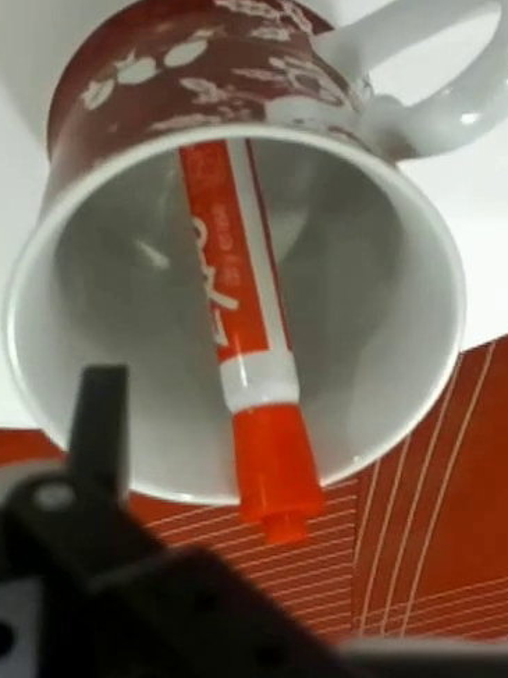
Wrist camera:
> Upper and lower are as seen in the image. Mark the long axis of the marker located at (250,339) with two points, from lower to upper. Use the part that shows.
(290,541) and (211,140)
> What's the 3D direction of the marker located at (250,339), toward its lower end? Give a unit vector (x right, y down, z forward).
x=0.19, y=0.96, z=-0.20
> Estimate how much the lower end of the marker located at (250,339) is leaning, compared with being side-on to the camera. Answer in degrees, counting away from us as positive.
-12
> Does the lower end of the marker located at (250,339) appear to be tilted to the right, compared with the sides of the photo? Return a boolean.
True
